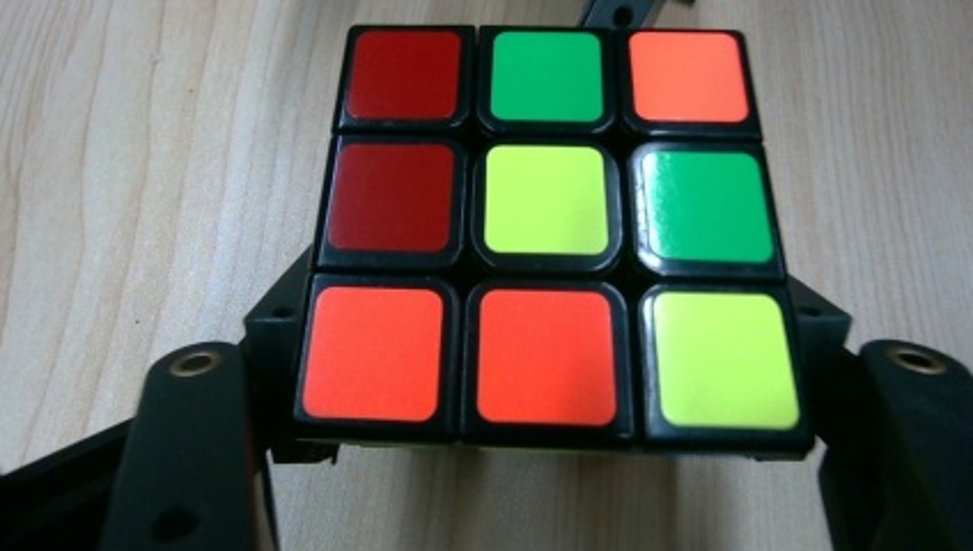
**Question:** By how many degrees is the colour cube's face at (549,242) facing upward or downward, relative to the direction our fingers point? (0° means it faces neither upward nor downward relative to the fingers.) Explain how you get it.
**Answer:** Normal (right, down, forward): x=-0.04, y=-0.31, z=-0.95
Fingers: x=0.00, y=-0.30, z=0.95
Result: Up by 36°

